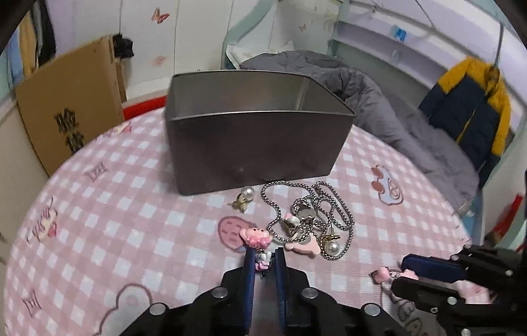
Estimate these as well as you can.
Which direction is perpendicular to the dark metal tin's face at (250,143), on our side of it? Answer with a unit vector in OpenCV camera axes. [0.31, 0.68, -0.67]
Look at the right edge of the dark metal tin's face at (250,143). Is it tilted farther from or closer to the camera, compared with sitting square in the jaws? farther
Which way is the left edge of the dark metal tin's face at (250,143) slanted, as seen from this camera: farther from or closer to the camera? closer
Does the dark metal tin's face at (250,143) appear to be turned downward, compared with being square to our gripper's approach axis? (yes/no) yes
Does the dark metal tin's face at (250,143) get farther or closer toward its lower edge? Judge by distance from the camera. farther
